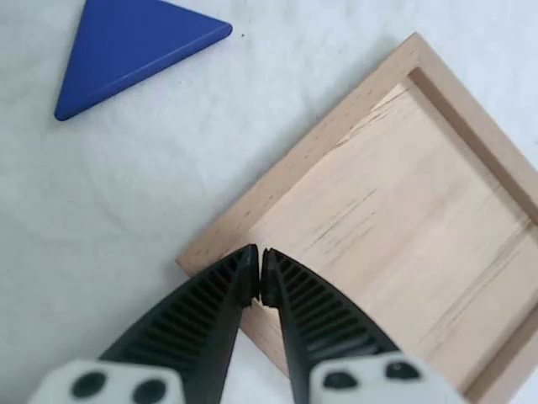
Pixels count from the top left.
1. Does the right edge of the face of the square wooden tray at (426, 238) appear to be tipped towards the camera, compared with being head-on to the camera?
no
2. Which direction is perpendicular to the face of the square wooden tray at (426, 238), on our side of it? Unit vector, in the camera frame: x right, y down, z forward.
(0.15, -0.03, -0.99)
